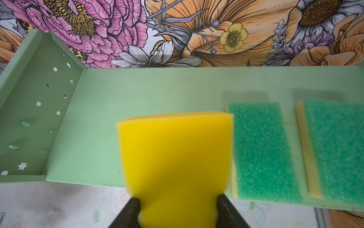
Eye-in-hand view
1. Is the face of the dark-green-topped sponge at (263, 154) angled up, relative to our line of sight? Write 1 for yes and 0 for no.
1
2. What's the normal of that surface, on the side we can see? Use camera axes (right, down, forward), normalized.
(-0.08, -0.42, -0.90)
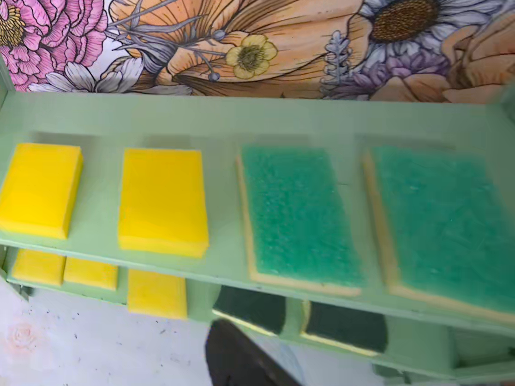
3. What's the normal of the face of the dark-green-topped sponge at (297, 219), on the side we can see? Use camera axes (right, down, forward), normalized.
(0.26, -0.52, -0.81)
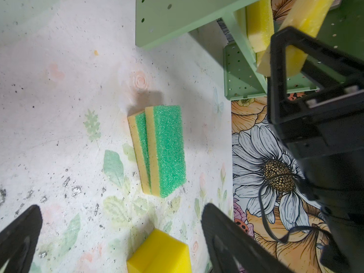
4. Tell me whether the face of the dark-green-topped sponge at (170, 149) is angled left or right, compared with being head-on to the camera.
Right
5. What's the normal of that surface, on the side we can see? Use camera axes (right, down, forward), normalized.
(0.89, -0.01, -0.45)
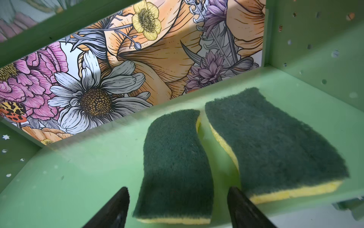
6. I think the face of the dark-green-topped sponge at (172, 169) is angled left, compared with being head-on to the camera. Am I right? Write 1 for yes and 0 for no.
1
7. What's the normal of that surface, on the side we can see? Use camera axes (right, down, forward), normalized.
(-0.34, -0.71, -0.62)
